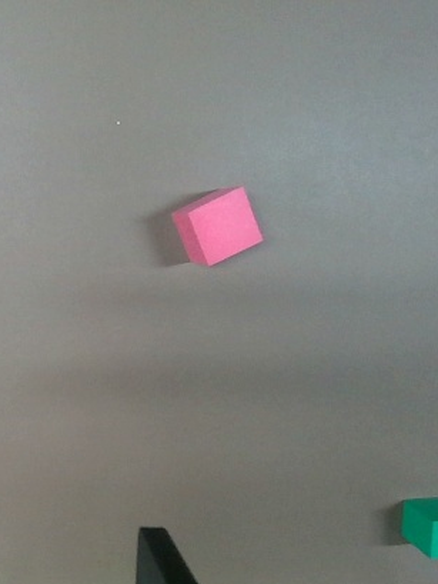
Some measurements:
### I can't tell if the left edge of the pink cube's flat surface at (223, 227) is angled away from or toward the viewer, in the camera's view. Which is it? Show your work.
Normal (right, down, forward): [0.32, 0.10, -0.94]
Result: toward

